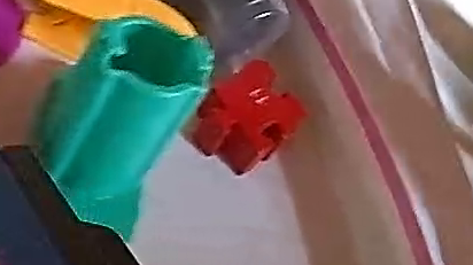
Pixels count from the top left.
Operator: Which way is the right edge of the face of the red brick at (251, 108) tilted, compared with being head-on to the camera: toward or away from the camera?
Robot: Away from the camera
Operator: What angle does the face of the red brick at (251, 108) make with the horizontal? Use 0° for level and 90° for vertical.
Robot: 3°
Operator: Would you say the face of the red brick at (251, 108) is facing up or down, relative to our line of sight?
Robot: Up
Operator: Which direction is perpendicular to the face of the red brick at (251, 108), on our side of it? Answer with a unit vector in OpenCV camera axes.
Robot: x=0.50, y=-0.55, z=-0.67
